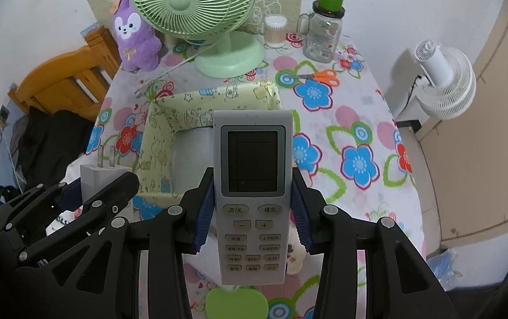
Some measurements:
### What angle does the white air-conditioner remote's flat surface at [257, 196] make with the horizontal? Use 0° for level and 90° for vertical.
29 degrees.

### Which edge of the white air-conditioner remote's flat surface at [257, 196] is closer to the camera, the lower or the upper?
The upper edge.

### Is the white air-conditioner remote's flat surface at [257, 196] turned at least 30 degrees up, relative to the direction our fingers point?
No.

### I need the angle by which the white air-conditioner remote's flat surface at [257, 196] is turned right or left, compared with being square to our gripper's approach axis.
0 degrees.

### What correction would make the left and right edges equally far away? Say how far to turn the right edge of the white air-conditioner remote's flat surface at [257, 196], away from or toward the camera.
Turn it toward the camera by 2 degrees.

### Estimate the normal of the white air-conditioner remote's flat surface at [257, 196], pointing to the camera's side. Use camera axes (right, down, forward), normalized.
(0.02, 0.14, -0.99)

